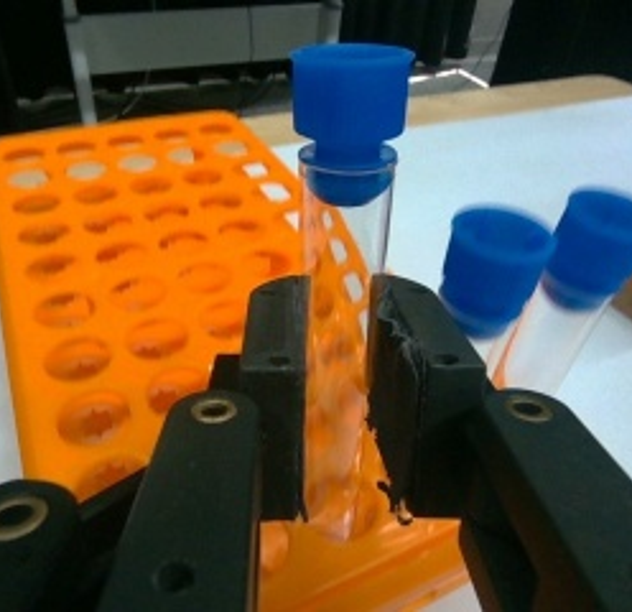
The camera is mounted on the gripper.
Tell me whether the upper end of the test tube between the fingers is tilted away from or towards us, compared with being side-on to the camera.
Towards
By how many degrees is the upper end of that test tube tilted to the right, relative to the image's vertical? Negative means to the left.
3
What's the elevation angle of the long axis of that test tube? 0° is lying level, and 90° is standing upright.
78 degrees
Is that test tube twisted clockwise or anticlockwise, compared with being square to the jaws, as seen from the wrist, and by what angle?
0 degrees
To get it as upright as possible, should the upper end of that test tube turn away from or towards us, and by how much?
Turn it 10 degrees towards us
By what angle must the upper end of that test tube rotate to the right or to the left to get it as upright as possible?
Turn it 5 degrees right
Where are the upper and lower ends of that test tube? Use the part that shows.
[354, 44] and [326, 538]
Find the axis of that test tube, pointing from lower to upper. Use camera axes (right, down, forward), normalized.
x=0.03, y=-0.87, z=-0.49
